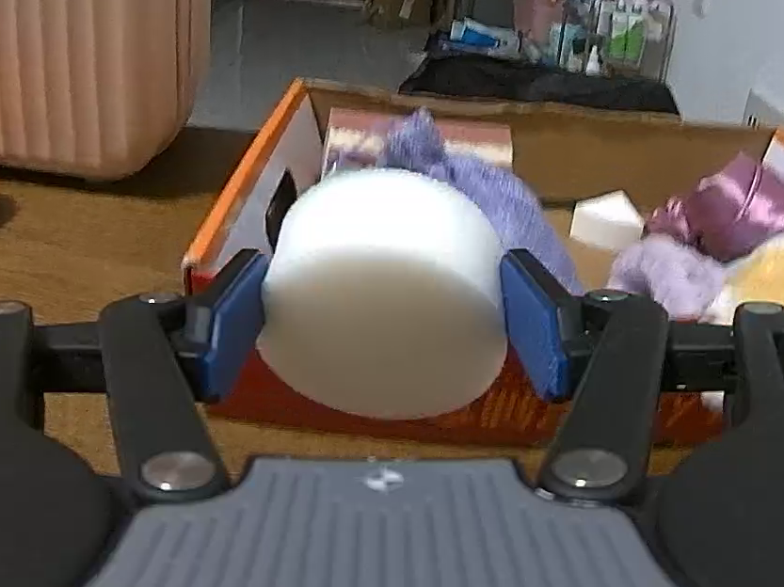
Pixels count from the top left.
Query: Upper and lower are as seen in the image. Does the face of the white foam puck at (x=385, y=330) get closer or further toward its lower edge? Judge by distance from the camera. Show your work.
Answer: Normal (right, down, forward): x=-0.05, y=0.62, z=-0.78
Result: Further.
